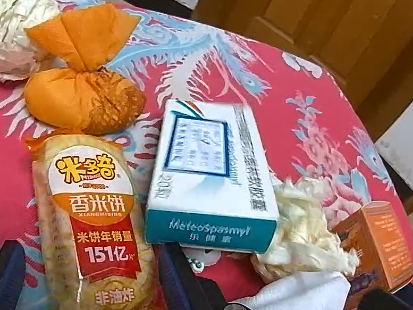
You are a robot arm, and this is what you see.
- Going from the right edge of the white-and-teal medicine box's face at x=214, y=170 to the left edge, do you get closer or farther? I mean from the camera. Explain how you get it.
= Normal (right, down, forward): x=0.18, y=-0.78, z=-0.60
Result: Closer.
